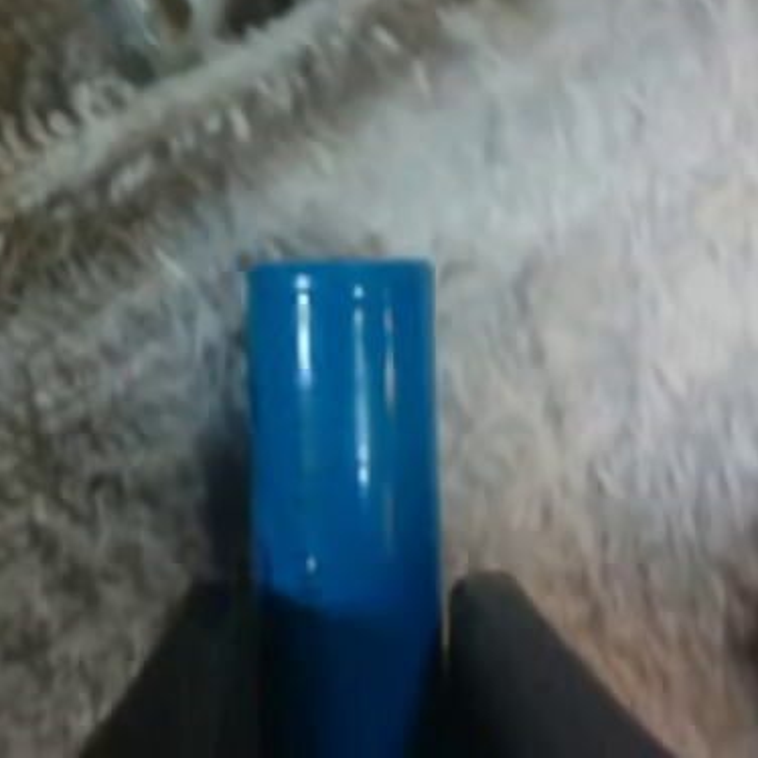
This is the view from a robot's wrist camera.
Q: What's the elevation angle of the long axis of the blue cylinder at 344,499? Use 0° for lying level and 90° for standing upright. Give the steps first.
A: Ends: lower 353,757; upper 336,261
Axis, upper to lower (right, down, forward): [0.03, 1.00, -0.02]
Up: [0.29, 0.13, -0.95]
Result: 9°
